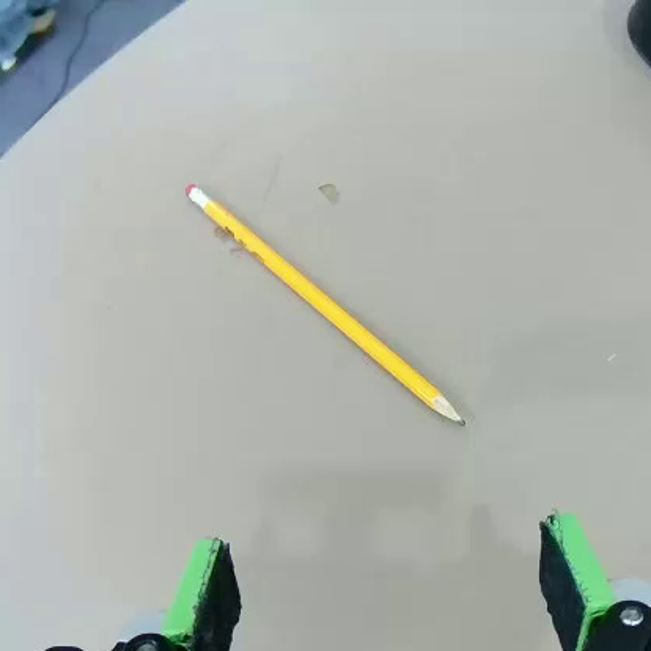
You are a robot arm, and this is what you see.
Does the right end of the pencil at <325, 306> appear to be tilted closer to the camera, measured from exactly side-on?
Yes.
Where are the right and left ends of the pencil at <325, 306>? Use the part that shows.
<462, 426> and <186, 187>
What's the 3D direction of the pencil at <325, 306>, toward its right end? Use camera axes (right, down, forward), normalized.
x=0.71, y=0.63, z=-0.32
